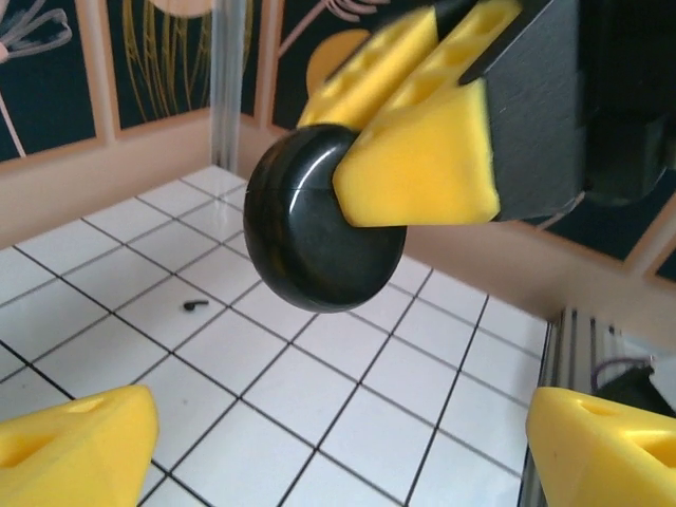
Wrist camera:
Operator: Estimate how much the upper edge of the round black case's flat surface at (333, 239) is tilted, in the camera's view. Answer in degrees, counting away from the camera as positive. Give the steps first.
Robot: Normal (right, down, forward): (0.58, 0.12, -0.80)
Result: -6
